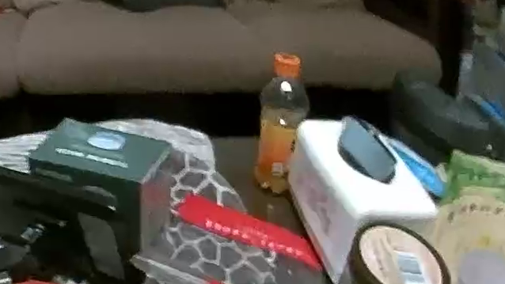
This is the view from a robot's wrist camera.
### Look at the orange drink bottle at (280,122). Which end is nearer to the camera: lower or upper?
upper

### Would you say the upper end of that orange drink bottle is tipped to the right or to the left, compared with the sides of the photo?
right

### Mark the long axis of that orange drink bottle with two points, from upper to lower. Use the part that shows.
(291,53) and (264,191)

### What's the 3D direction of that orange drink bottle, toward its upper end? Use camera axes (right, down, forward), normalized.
x=0.24, y=-0.92, z=-0.30

